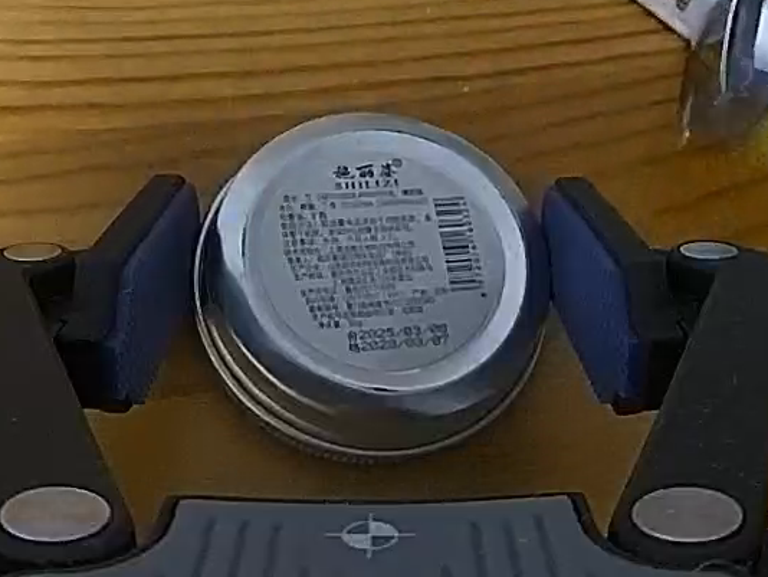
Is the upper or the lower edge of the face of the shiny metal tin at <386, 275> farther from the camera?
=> upper
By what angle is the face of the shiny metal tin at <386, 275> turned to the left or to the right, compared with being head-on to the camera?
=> right by 6 deg
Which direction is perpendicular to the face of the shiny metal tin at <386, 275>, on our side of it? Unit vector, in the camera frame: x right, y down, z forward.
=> (0.09, -0.37, -0.92)
